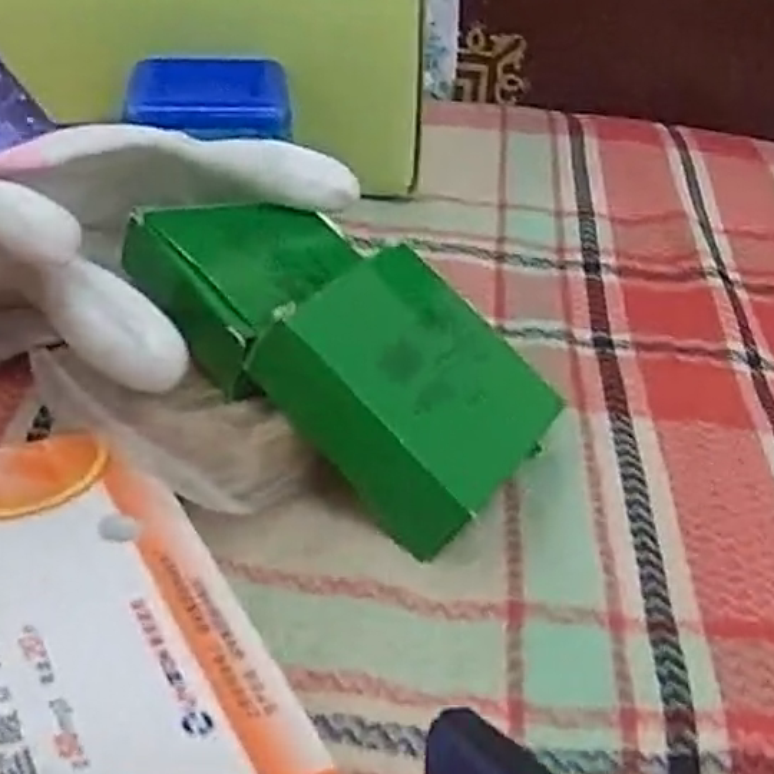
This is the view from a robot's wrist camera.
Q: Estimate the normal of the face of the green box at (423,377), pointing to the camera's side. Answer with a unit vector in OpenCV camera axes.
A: x=0.47, y=-0.63, z=-0.62
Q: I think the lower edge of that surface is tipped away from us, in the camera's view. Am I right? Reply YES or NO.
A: NO
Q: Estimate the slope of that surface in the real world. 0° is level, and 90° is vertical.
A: 26 degrees
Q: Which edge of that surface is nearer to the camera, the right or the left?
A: the left edge
